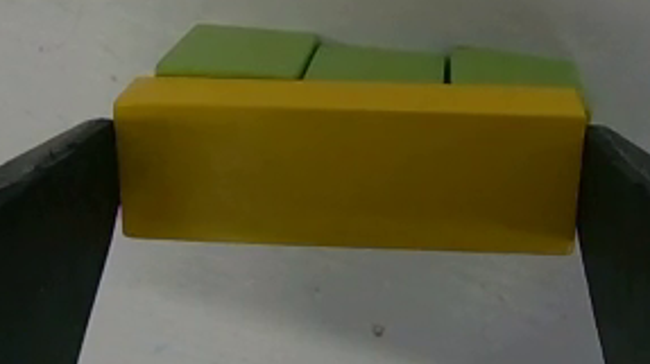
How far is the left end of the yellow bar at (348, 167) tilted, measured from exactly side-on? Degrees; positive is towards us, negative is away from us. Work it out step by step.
Ends: left (112, 147); right (583, 187)
Axis, right to left (right, down, forward): [-0.99, -0.09, 0.08]
Result: -3
